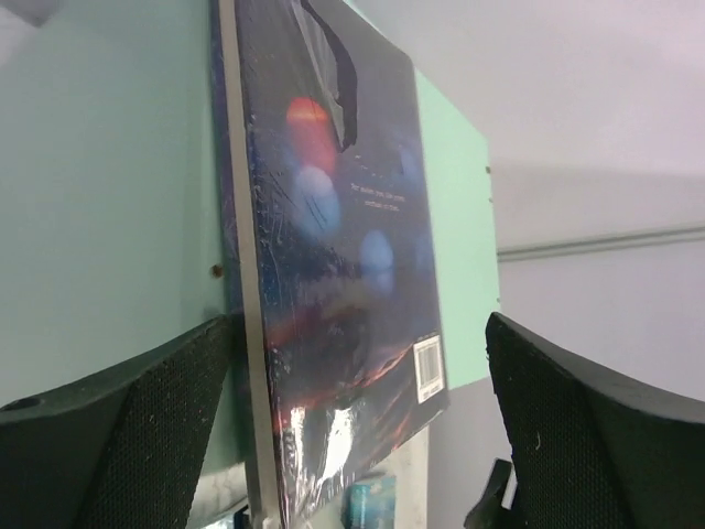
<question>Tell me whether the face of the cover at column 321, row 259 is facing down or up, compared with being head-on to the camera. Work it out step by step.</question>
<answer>Normal (right, down, forward): (0.81, -0.12, -0.58)
Result: Up</answer>
